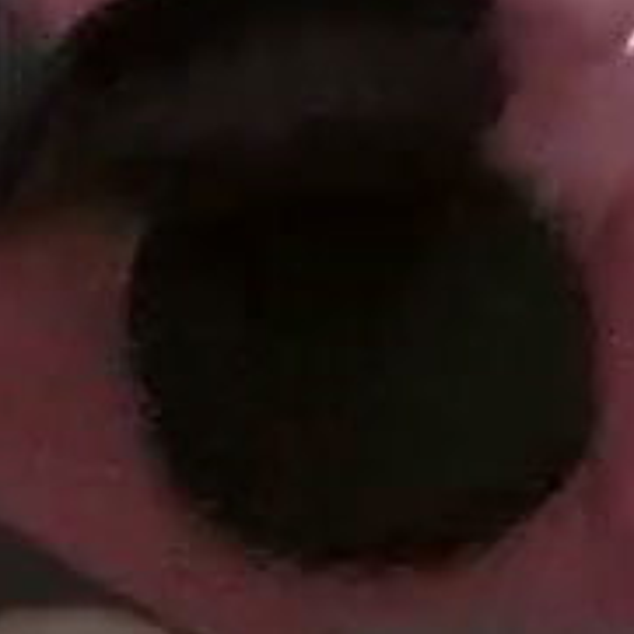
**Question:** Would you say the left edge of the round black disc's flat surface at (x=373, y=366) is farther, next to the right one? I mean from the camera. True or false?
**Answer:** True

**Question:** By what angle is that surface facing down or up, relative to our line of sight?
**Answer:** 20° up

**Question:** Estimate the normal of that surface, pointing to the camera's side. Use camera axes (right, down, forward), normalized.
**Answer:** x=-0.21, y=-0.35, z=-0.91

